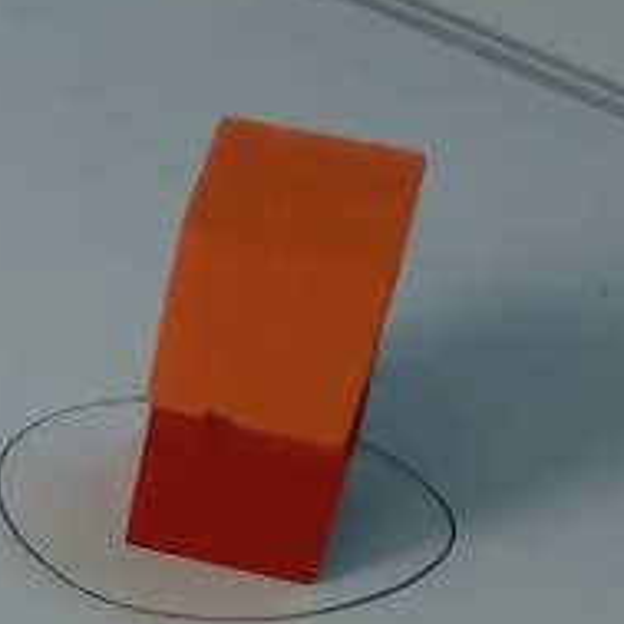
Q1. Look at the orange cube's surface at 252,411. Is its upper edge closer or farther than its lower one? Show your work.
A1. Normal (right, down, forward): (-0.15, 0.58, -0.80)
Result: Closer

